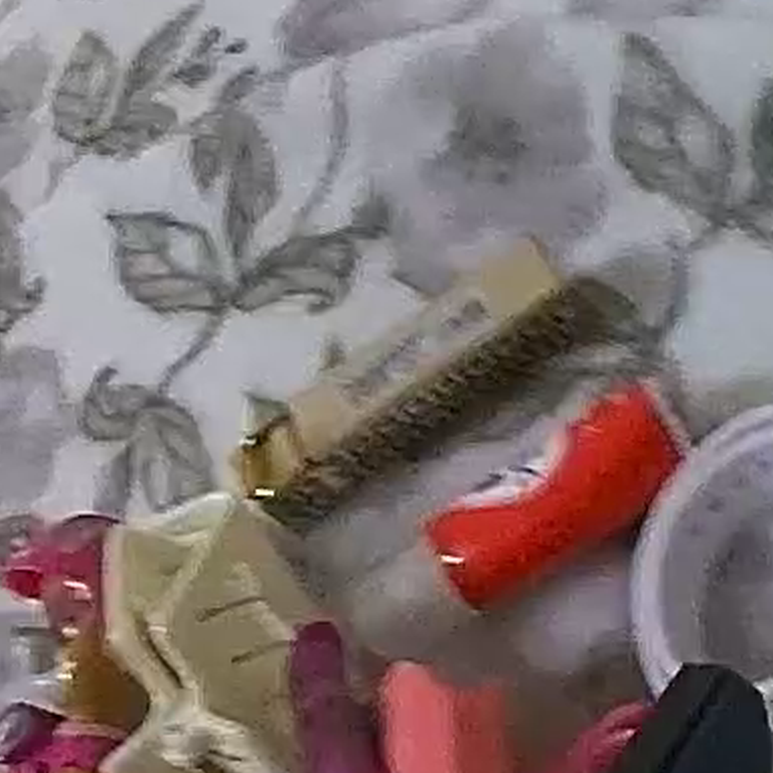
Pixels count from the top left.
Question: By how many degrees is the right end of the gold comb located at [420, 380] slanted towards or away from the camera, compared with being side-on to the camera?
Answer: 7° towards

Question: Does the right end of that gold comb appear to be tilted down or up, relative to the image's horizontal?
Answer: Up

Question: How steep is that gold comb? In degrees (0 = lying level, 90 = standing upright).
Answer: 1°

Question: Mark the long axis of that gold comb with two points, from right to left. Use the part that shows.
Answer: [610, 261] and [238, 506]

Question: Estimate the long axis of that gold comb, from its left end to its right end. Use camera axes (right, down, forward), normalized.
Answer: (0.84, -0.52, -0.14)

